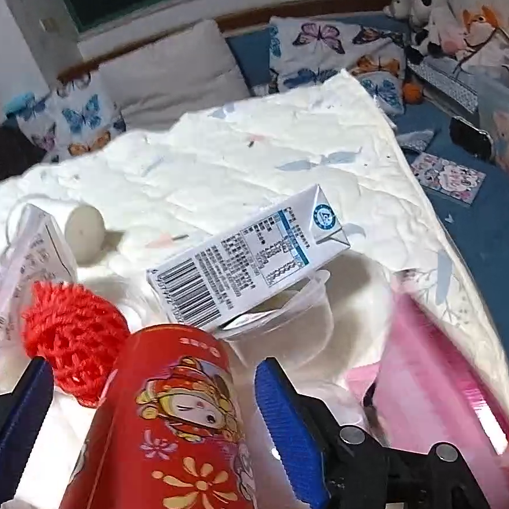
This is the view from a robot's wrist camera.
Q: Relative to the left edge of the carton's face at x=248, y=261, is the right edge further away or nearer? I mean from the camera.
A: further away
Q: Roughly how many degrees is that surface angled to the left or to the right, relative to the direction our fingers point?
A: left by 1°
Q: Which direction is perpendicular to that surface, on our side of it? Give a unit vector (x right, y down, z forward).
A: (0.27, -0.17, -0.95)
